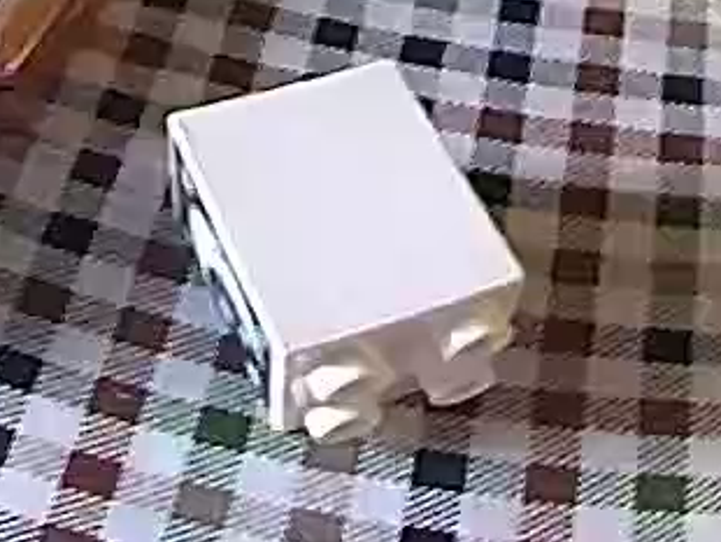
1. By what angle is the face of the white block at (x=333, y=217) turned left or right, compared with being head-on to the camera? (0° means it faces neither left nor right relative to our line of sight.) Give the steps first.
Normal (right, down, forward): [0.06, -0.43, -0.90]
Result: right by 3 deg
